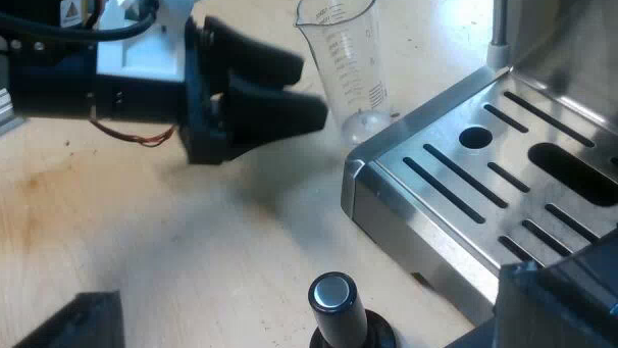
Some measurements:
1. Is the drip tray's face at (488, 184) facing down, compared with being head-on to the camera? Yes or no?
no
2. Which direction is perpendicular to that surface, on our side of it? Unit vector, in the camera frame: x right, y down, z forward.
[-0.22, -0.66, -0.72]
